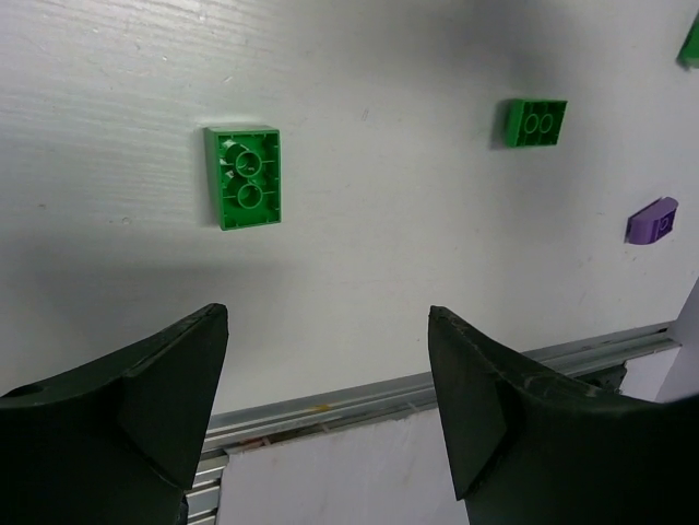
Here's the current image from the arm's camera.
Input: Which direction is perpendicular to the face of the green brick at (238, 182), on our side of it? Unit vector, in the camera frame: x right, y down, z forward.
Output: (0.50, 0.39, -0.78)
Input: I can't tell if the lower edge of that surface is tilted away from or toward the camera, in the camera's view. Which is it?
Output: away
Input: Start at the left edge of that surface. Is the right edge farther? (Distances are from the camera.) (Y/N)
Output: Y
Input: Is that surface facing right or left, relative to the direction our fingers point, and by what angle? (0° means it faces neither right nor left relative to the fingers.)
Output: 31° right
